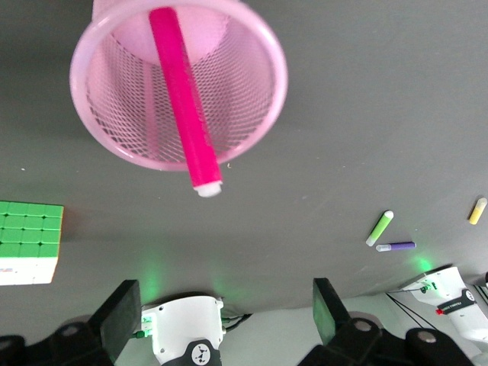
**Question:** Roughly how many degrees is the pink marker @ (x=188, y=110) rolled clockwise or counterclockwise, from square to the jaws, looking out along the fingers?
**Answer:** 15 degrees CCW

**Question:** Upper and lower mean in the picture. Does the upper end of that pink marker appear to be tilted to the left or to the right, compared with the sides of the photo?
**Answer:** left

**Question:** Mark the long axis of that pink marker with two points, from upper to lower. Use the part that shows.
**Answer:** (x=159, y=8) and (x=212, y=196)

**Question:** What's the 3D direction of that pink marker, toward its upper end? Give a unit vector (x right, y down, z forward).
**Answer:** x=-0.27, y=-0.96, z=0.00

